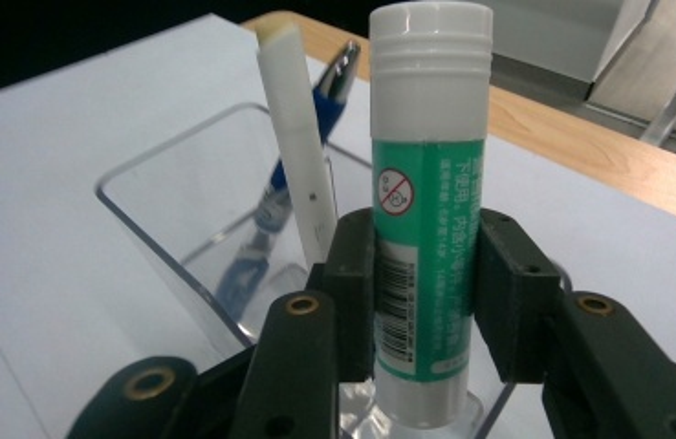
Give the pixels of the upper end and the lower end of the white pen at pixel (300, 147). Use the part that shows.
(273, 16) and (324, 263)

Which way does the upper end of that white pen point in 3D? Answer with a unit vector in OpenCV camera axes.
x=-0.15, y=-0.86, z=-0.48

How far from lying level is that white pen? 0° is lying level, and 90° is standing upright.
71°.

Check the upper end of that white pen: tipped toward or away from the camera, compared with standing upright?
Away.

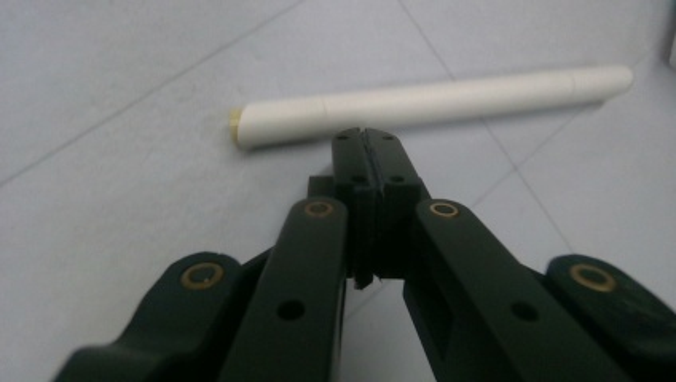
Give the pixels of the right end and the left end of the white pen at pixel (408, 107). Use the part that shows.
(633, 80) and (229, 129)

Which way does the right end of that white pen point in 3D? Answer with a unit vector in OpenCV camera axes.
x=0.97, y=-0.16, z=0.18

